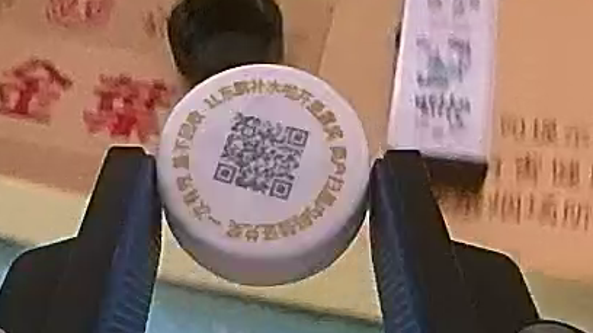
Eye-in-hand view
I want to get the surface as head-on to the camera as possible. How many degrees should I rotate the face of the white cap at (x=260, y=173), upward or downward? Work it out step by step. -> Normal (right, down, forward): (-0.03, -0.41, -0.91)
Result: Turn it down by 24 degrees.
